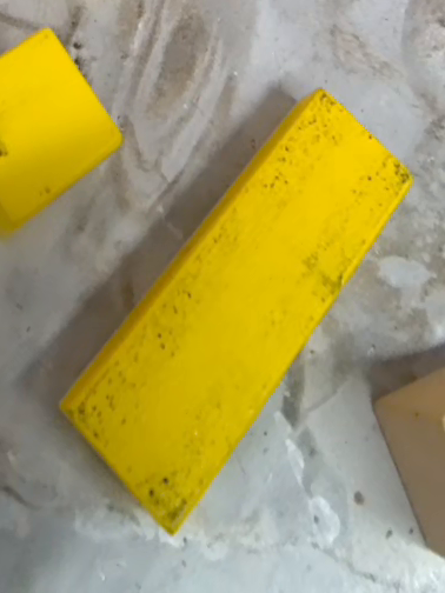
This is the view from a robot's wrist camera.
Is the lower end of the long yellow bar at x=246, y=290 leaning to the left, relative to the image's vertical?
yep
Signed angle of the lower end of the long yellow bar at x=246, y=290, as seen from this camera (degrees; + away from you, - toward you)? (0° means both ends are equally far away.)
-16
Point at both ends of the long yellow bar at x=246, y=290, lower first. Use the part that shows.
x=117, y=475 and x=362, y=122
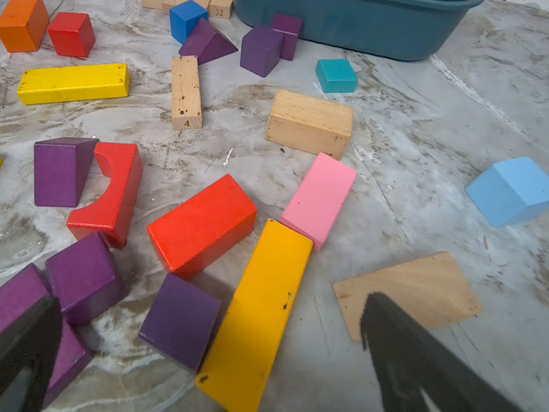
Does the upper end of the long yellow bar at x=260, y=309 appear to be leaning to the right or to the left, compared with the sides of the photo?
right
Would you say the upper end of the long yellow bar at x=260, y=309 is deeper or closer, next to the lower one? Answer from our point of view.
deeper
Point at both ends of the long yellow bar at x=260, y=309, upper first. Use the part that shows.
x=288, y=227 and x=226, y=409
